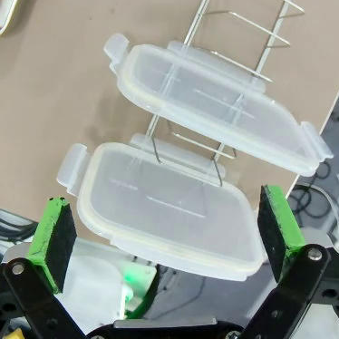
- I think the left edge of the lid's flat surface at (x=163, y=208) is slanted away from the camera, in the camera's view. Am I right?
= nope
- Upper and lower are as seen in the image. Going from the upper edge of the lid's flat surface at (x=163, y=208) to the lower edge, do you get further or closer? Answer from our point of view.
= closer
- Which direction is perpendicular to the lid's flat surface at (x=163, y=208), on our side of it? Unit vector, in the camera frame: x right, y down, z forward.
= [0.40, -0.77, -0.50]
